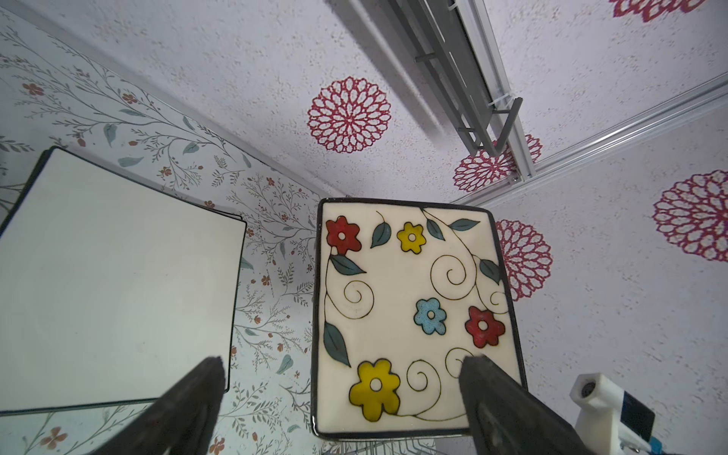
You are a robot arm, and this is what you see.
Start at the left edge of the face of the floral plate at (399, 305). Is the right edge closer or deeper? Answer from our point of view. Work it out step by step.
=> Normal (right, down, forward): (0.23, -0.33, -0.92)
Result: deeper
